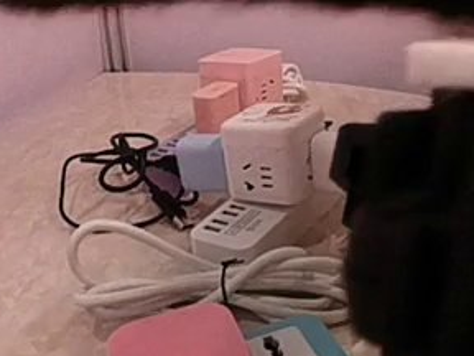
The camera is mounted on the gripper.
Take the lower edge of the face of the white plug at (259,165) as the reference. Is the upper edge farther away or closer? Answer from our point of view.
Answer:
closer
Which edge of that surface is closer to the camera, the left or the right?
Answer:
the right edge
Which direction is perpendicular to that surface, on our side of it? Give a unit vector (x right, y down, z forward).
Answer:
[-0.48, 0.38, -0.79]
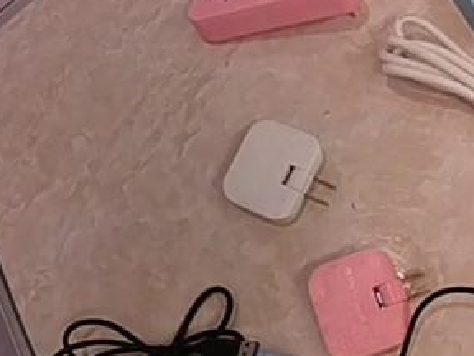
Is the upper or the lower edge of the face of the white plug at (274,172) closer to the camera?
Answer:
the lower edge
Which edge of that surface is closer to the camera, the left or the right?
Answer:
the right edge
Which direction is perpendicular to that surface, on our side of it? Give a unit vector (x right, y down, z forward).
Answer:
[-0.29, -0.29, -0.91]
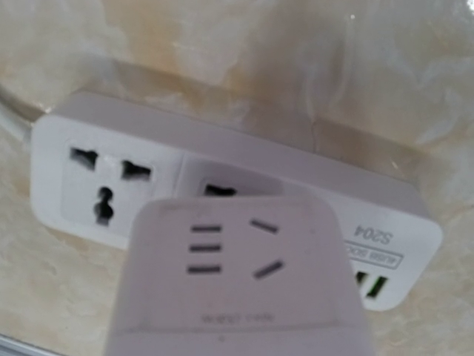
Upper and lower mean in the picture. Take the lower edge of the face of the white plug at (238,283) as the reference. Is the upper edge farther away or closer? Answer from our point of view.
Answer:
farther away
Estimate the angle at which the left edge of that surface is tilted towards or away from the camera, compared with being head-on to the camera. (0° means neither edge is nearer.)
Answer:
towards the camera by 5 deg
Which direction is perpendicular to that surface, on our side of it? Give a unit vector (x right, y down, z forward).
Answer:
[0.06, -0.83, -0.55]
